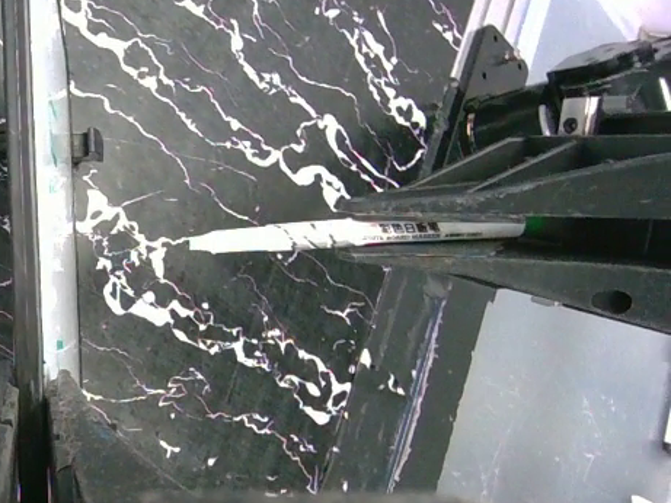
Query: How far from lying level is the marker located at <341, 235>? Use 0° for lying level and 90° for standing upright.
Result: 30 degrees.
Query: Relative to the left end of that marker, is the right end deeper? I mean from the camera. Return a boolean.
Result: True
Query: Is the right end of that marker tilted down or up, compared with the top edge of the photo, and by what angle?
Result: 2 degrees up.
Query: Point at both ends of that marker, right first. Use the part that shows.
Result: <526, 227> and <189, 241>
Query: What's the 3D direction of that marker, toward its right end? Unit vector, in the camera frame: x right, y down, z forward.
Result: x=0.93, y=-0.02, z=0.36
